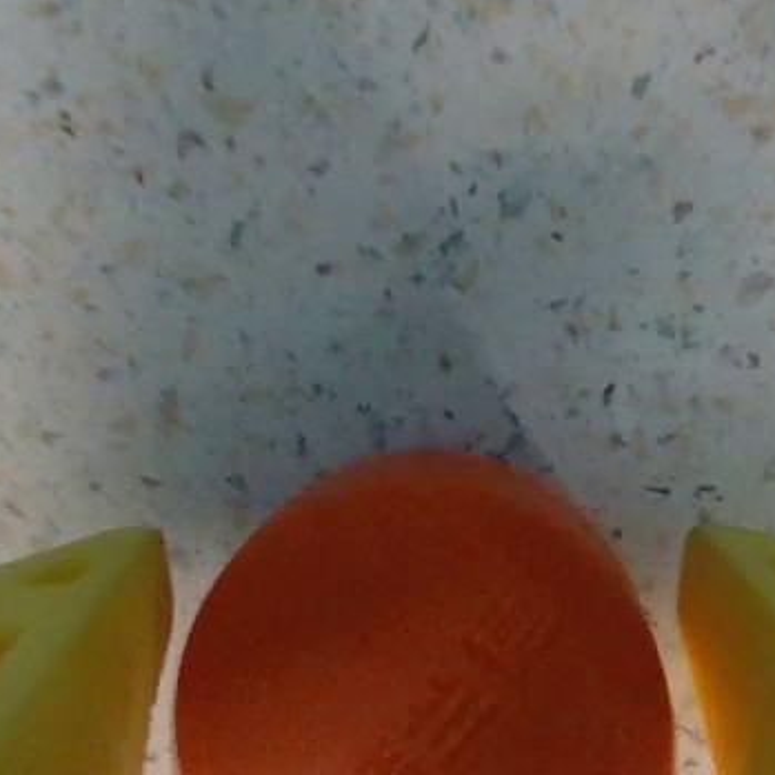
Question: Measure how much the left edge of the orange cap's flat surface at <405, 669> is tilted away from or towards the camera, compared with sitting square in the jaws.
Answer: Away from the camera by 4 degrees

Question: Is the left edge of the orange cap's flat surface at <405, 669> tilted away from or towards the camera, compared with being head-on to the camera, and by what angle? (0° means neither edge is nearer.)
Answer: Away from the camera by 5 degrees

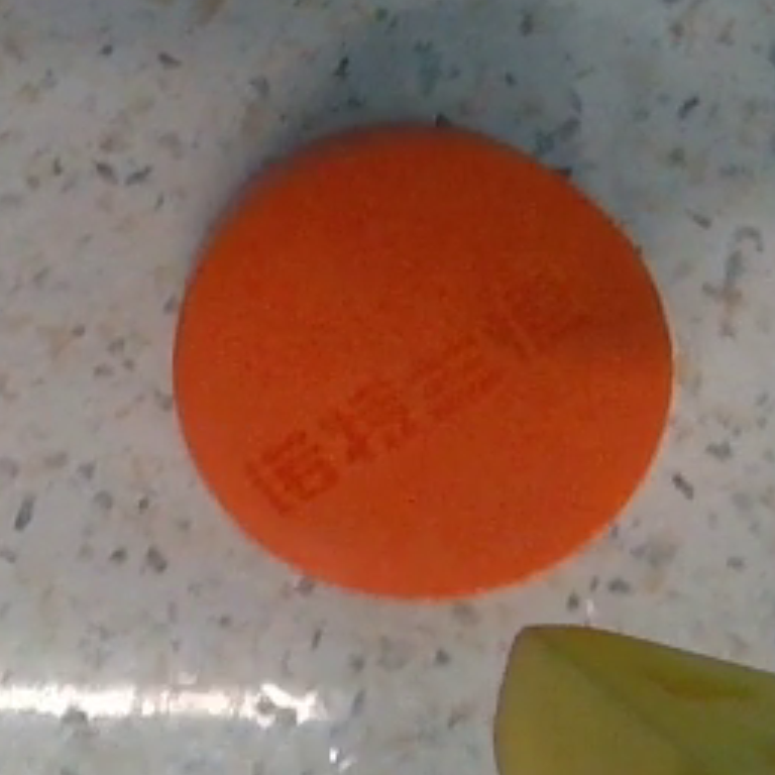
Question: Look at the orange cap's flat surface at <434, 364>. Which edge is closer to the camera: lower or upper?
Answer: The upper edge

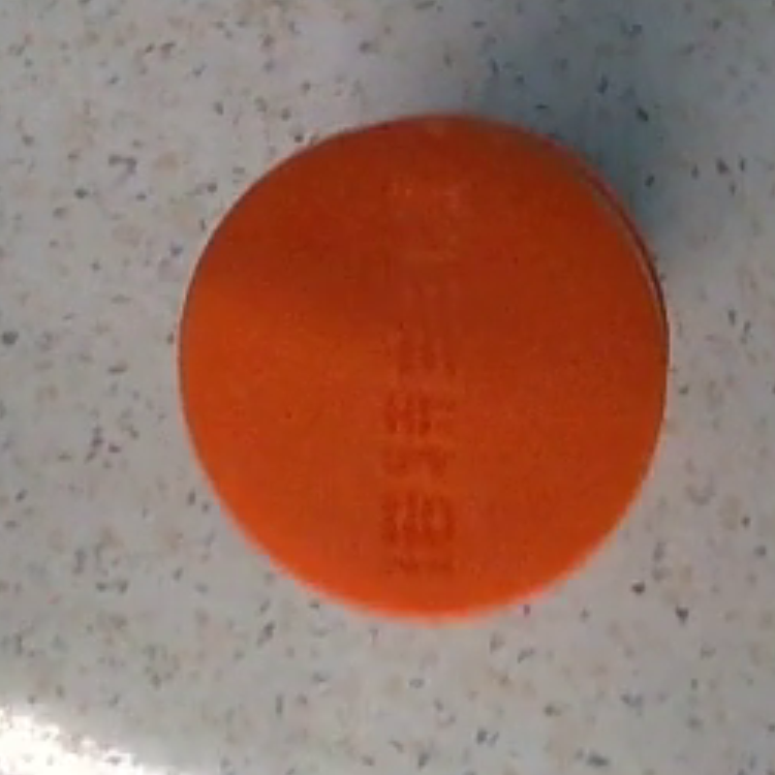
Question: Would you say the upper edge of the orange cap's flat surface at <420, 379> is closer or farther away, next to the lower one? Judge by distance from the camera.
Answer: Closer

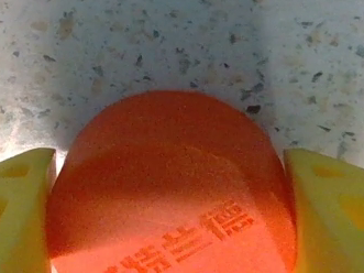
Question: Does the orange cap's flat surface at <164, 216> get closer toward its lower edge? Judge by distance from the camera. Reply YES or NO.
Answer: NO

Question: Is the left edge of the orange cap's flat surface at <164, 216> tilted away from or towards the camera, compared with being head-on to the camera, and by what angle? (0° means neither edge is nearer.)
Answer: Away from the camera by 3 degrees

